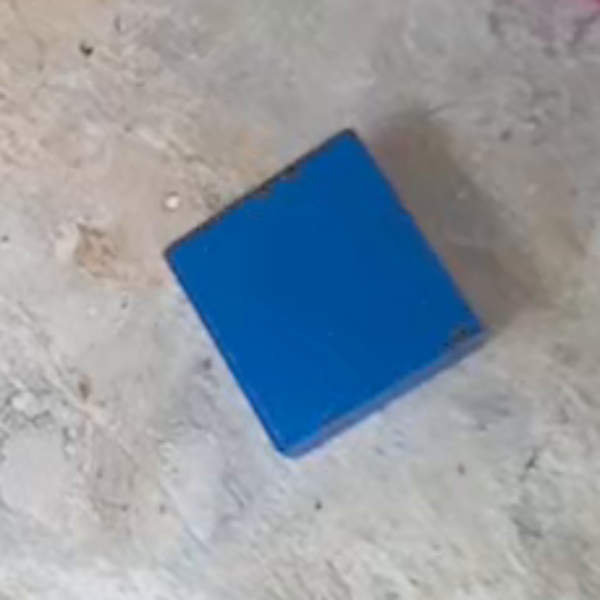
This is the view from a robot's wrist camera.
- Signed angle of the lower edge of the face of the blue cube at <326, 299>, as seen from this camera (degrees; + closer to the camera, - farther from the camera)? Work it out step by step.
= Normal (right, down, forward): [-0.09, -0.12, -0.99]
Result: 7
